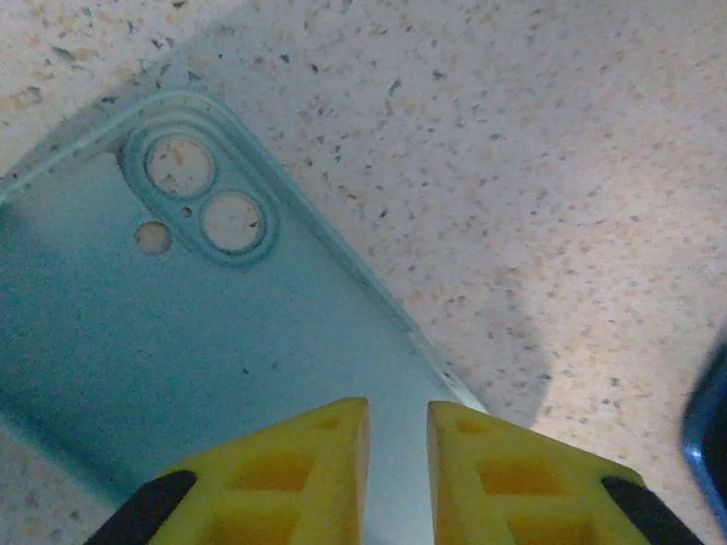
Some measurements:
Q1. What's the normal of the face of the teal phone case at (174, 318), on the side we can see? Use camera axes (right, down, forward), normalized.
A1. x=0.45, y=-0.05, z=-0.89

